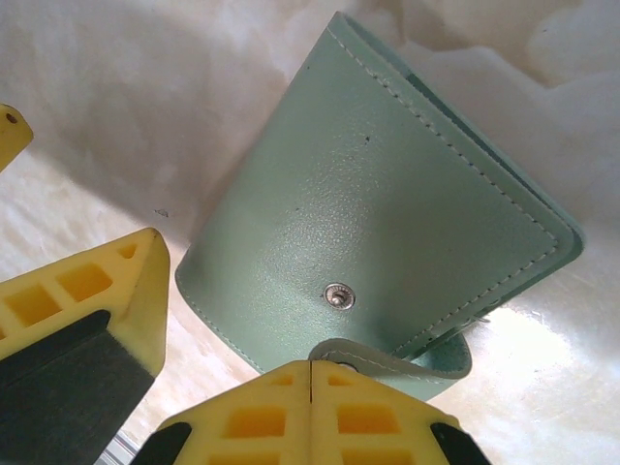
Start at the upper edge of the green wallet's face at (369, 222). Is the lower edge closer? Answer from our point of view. No
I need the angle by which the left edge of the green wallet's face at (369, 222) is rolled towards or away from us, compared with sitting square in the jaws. Away by 23 degrees
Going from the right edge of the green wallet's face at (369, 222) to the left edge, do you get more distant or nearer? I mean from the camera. More distant
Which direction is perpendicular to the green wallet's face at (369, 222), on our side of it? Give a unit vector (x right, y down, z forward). x=-0.39, y=0.33, z=-0.86
